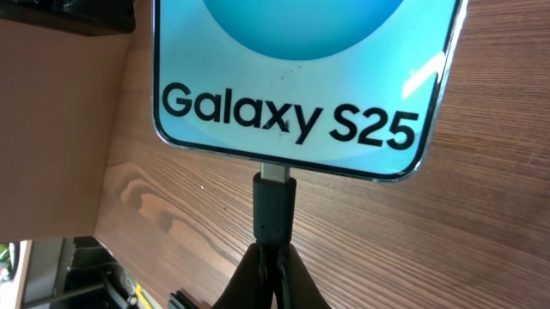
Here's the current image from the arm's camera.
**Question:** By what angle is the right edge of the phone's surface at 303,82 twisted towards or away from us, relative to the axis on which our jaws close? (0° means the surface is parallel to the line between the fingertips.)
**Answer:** 11° towards us

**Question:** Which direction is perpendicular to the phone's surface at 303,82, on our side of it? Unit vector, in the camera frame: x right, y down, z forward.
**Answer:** x=-0.19, y=0.23, z=-0.95

